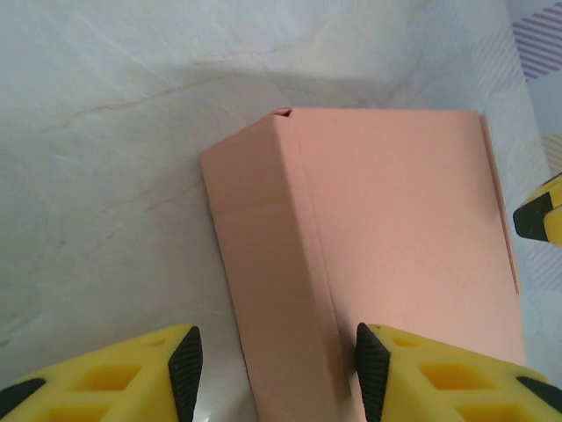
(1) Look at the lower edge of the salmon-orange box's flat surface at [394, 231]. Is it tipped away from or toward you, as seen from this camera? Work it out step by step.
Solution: Normal (right, down, forward): x=0.65, y=-0.13, z=-0.75
Result: Toward
